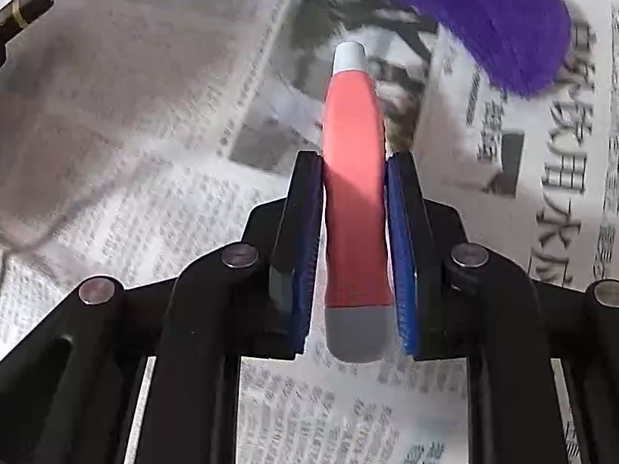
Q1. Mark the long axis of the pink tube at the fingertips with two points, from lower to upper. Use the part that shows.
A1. (362, 363) and (350, 41)

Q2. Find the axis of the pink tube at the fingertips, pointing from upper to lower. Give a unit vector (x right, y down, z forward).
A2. [0.01, 0.99, -0.11]

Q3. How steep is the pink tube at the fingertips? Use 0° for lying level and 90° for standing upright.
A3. 3 degrees

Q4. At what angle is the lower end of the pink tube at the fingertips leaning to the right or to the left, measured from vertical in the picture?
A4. to the right by 2 degrees

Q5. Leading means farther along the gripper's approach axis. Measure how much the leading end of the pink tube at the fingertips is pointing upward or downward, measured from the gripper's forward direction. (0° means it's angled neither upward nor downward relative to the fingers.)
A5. upward by 46 degrees

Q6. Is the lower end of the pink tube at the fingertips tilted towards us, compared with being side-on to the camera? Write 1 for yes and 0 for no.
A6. 1

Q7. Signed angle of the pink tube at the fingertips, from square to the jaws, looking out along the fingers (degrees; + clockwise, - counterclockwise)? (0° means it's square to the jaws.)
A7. -3

